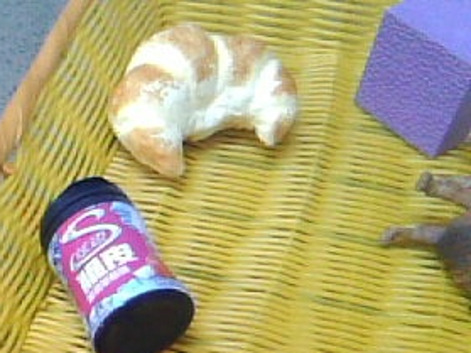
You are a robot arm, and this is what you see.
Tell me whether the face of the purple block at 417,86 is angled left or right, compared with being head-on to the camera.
left
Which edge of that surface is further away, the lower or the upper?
the lower edge
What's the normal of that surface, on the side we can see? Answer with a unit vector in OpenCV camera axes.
x=-0.75, y=0.37, z=-0.55
